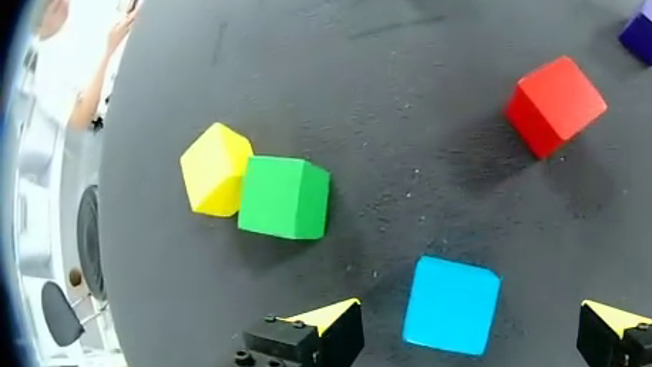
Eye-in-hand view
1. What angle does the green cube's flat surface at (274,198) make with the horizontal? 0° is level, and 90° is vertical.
1°.
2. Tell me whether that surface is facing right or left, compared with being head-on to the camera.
Left.
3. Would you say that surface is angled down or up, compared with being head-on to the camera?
Up.
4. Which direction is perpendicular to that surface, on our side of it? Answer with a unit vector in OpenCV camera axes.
x=-0.36, y=-0.18, z=-0.92
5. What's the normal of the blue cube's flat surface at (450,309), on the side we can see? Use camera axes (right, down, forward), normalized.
x=-0.35, y=-0.19, z=-0.92
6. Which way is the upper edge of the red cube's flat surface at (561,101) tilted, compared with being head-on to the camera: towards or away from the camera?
Away.
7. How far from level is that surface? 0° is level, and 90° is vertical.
1°.
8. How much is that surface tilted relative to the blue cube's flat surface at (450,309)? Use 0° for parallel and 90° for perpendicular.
1°.
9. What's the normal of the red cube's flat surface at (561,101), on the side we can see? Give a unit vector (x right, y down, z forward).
x=-0.36, y=-0.19, z=-0.91
